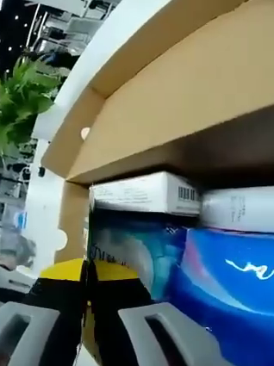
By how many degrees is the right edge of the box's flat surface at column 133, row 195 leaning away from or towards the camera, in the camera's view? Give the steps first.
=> Normal (right, down, forward): [-0.76, -0.14, -0.63]
Result: Towards by 51 degrees
